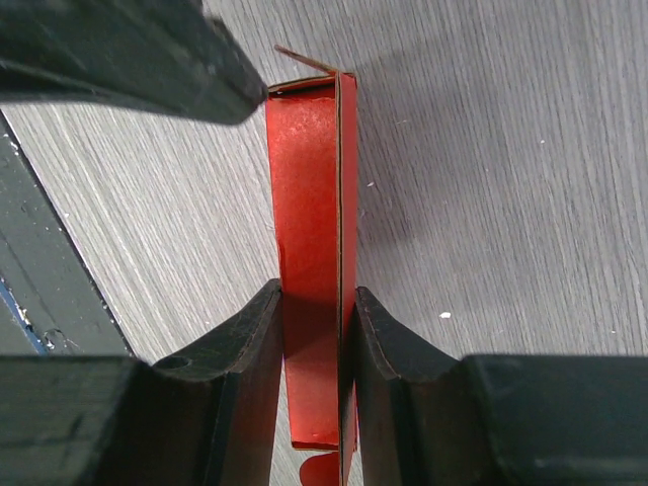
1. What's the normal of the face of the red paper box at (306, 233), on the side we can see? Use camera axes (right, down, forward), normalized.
(-0.20, 0.35, -0.92)
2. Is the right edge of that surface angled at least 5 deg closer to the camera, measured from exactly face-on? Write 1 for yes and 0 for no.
1
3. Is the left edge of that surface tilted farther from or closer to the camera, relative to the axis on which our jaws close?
farther
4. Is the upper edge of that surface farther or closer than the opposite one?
closer
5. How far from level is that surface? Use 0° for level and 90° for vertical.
4 deg
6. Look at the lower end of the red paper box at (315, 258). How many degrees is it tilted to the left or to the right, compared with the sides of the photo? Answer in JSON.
{"direction": "right", "degrees": 2}
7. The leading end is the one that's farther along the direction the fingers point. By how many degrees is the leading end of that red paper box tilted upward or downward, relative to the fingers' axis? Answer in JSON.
{"direction": "up", "degrees": 60}
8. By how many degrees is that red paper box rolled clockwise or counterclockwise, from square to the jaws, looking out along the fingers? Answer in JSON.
{"direction": "CCW", "degrees": 2}
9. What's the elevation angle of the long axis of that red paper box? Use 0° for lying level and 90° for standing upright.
0 deg
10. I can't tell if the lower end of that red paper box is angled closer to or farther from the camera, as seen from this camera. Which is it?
farther
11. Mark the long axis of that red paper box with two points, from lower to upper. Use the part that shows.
(321, 478) and (309, 47)
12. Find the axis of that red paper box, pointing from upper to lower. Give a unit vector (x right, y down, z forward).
(0.02, 0.94, 0.34)
